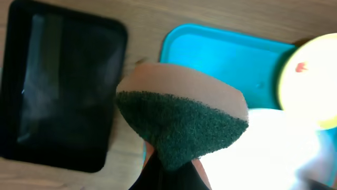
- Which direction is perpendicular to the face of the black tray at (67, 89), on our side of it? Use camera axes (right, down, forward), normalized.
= x=0.07, y=0.13, z=-0.99
